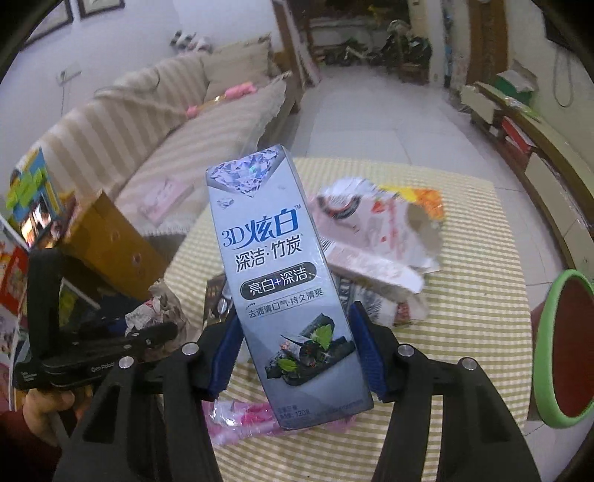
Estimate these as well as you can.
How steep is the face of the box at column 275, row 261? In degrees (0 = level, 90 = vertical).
26 degrees
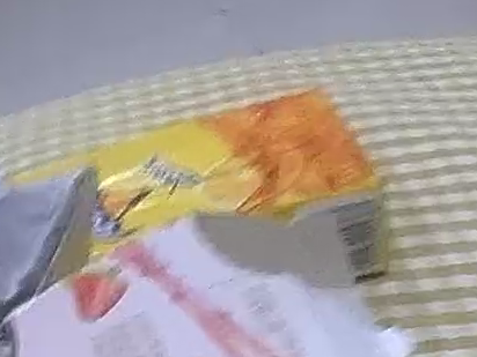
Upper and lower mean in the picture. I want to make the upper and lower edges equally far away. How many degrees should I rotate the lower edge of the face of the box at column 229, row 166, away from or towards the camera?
turn it away from the camera by 52 degrees
